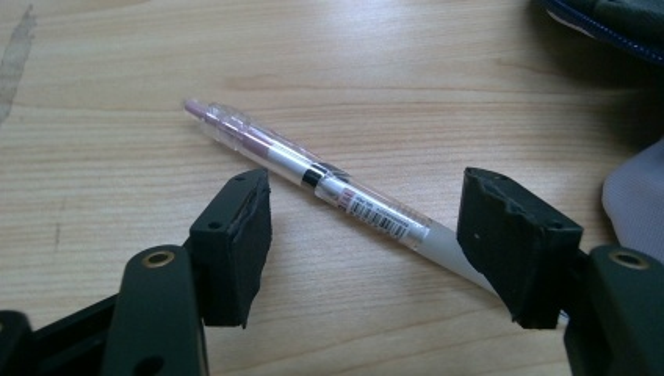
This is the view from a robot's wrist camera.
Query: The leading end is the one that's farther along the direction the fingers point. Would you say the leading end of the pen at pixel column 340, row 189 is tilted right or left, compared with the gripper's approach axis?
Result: Left
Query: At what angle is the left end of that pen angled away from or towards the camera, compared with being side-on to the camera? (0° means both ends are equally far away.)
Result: 10 degrees away from the camera
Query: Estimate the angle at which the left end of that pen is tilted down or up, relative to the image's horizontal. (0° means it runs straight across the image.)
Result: 30 degrees up
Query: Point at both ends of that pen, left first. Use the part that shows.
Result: column 185, row 101 and column 498, row 280
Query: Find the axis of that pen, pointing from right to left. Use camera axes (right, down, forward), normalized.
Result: (-0.86, -0.49, 0.15)
